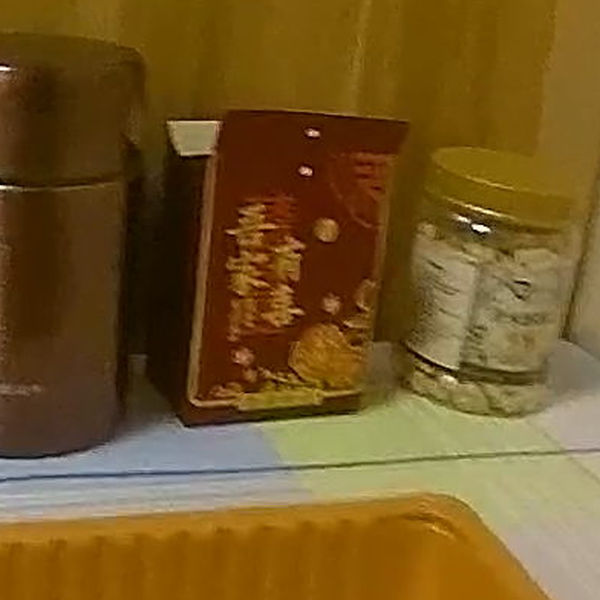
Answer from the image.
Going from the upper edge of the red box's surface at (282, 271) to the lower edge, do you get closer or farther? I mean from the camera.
farther
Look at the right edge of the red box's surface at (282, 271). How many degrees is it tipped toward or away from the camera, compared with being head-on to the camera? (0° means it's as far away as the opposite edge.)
away by 28°
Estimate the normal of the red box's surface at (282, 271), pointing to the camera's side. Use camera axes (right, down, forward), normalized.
x=0.45, y=0.35, z=-0.82
